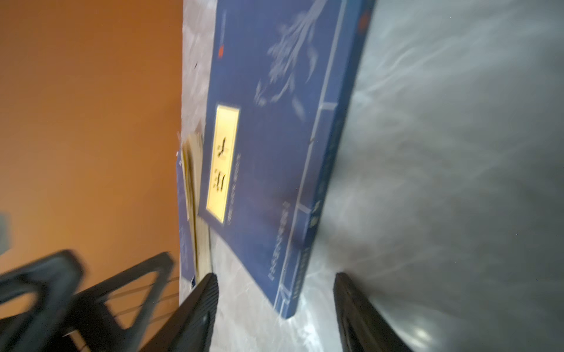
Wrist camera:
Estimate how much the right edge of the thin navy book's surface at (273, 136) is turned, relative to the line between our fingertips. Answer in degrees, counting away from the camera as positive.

-49

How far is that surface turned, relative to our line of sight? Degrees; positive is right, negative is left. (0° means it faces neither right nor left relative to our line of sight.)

-49

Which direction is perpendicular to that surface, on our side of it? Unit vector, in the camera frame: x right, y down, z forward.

x=-0.72, y=0.03, z=-0.69

